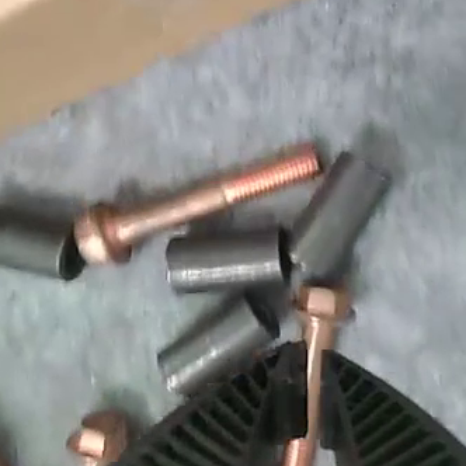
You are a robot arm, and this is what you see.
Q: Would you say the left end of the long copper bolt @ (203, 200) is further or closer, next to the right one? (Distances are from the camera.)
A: further
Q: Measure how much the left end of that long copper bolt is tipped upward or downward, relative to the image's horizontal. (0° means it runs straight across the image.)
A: down by 20 degrees
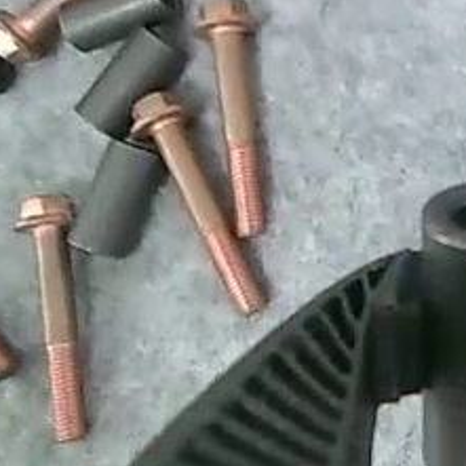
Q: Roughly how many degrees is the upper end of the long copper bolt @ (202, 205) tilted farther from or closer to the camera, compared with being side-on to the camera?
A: farther by 17 degrees
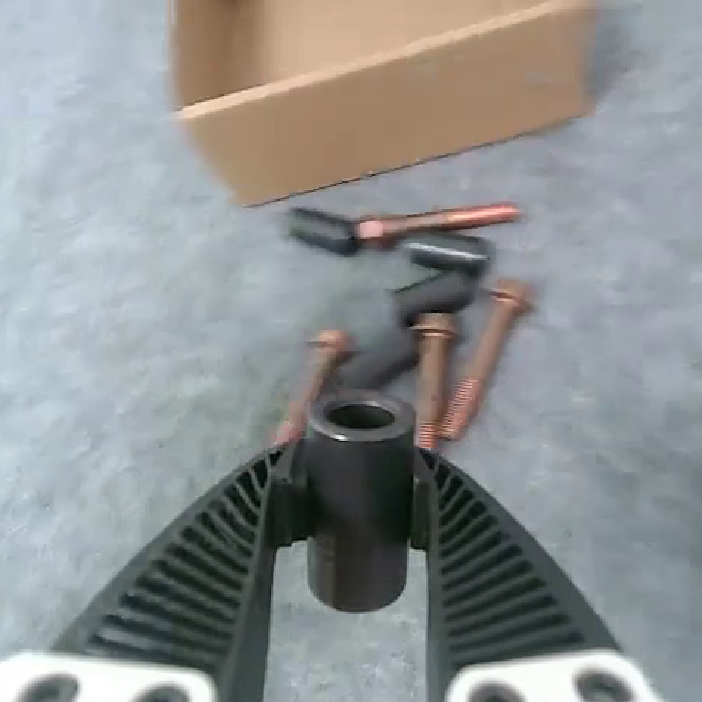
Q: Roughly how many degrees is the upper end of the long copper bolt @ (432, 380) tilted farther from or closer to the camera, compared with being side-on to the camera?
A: farther by 17 degrees
